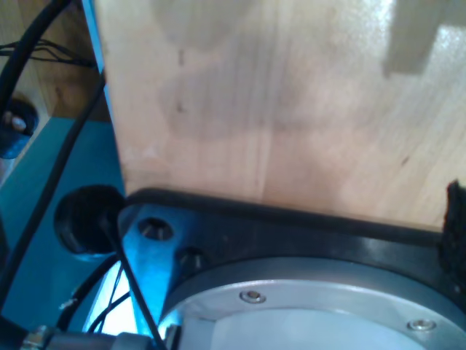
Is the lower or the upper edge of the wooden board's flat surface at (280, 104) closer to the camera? Upper
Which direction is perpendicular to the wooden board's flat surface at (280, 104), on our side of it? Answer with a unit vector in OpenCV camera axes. (-0.14, 0.70, -0.70)
